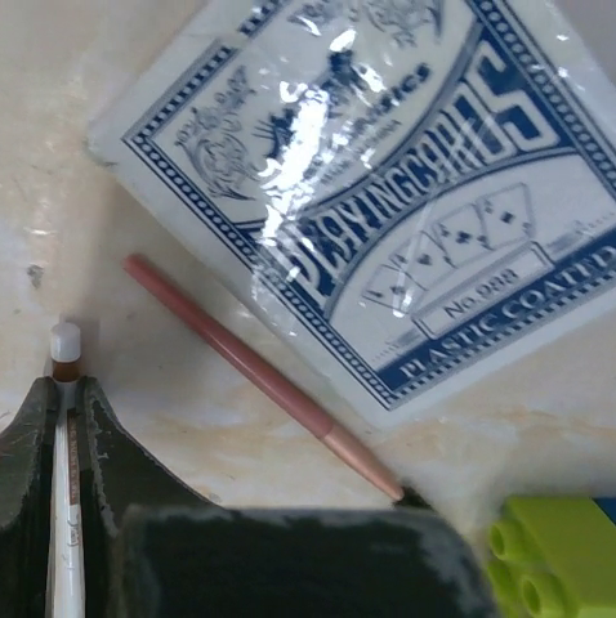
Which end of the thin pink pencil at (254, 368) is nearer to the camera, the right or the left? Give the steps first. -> Ends: left (126, 258); right (404, 496)
Axis, right to left (right, down, forward): x=-0.65, y=-0.63, z=-0.43
Result: Left.
